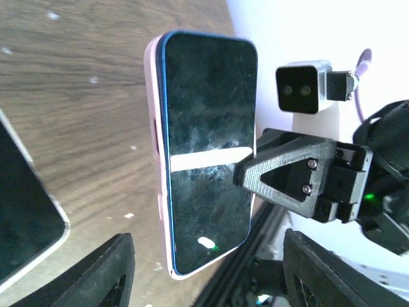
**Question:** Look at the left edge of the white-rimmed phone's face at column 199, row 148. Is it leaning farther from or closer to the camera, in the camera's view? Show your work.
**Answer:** Normal (right, down, forward): x=0.60, y=0.20, z=-0.77
Result: Closer to the camera.

